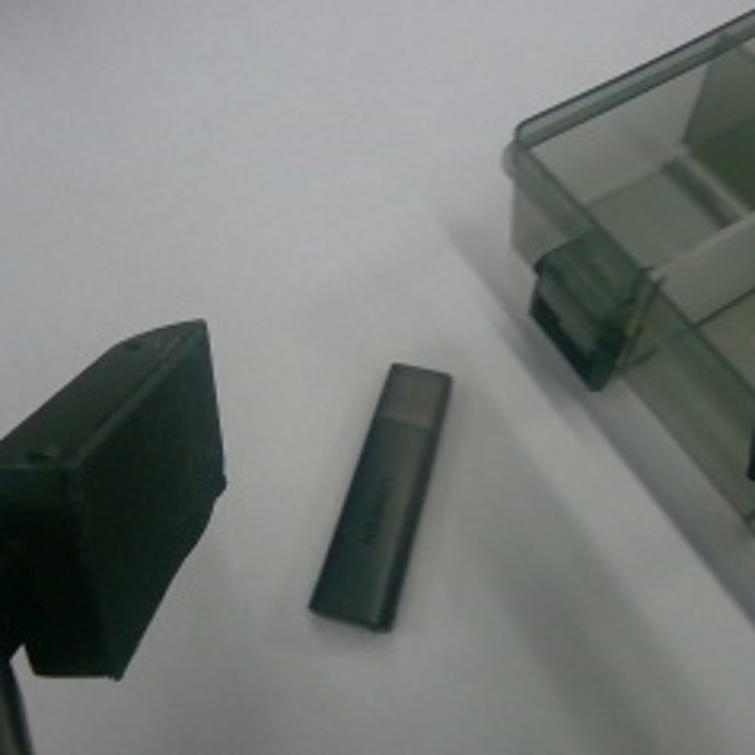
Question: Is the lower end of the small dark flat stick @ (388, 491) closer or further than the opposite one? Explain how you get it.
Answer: Ends: lower (349, 624); upper (424, 367)
Axis, upper to lower (right, down, forward): x=-0.28, y=0.87, z=-0.41
Result: Closer.

